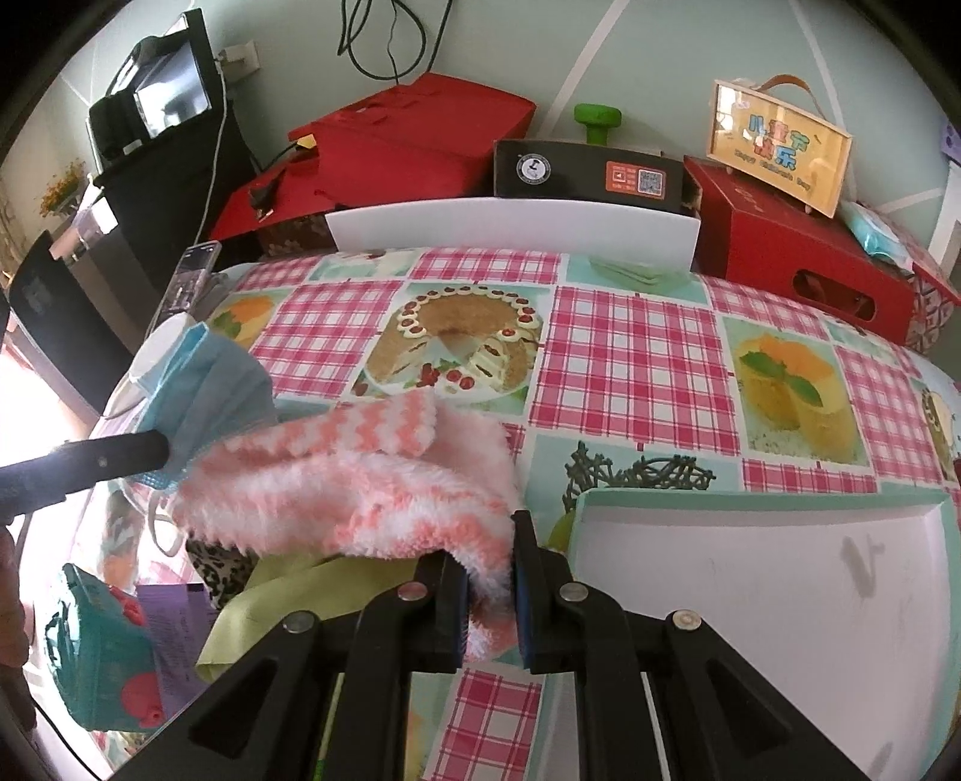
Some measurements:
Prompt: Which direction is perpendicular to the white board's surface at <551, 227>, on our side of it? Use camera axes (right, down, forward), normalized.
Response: x=-0.30, y=0.60, z=-0.74

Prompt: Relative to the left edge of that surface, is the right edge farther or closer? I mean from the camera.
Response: Closer

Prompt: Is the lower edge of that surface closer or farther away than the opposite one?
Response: Farther away

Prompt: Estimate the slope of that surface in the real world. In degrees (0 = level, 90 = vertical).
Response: 76°

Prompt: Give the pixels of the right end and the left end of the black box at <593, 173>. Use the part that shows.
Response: <691, 191> and <494, 168>

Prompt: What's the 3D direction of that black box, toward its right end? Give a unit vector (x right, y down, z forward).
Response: x=0.99, y=0.07, z=-0.15

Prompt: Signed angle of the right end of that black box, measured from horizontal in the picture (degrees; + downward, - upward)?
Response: 7

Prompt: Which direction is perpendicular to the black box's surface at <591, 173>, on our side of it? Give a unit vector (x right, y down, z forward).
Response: x=-0.17, y=0.50, z=-0.85

